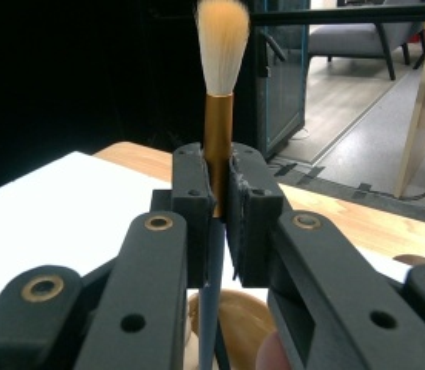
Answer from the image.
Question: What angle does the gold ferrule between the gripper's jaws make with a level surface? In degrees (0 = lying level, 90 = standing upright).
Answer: 78 deg

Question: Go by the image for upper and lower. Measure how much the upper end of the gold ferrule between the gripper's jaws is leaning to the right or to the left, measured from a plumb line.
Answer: to the right by 3 deg

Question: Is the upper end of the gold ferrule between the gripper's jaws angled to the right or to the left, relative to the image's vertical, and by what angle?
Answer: 0 deg

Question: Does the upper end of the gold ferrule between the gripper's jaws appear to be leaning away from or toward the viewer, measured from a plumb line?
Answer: away from the viewer

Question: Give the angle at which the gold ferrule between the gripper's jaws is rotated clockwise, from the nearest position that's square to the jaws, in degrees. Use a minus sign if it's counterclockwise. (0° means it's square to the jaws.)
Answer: -2

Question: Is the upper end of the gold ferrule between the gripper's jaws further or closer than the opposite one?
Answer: closer

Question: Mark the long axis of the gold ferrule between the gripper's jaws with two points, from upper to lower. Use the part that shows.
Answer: (218, 94) and (219, 216)

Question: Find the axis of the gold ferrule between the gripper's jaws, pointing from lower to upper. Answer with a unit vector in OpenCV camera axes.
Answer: [-0.01, -0.94, -0.34]

